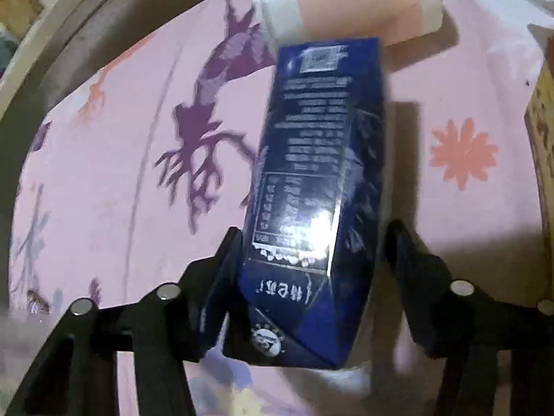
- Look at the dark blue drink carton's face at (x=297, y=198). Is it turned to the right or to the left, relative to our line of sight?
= to the left
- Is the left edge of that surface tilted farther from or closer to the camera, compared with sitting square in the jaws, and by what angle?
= 19° farther from the camera
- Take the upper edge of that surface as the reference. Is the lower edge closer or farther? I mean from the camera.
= closer
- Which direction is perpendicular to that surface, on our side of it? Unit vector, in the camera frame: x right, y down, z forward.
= x=-0.42, y=-0.18, z=-0.89
